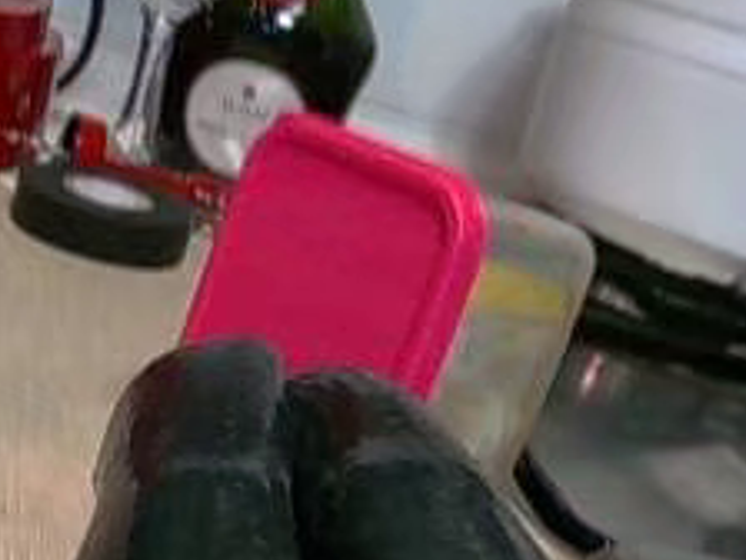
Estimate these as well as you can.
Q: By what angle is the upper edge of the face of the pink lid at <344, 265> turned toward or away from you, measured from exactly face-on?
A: 12° away.
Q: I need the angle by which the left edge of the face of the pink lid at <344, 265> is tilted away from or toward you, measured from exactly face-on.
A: 33° away.
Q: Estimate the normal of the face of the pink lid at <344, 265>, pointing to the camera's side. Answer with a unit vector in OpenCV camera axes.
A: x=-0.52, y=-0.17, z=-0.84
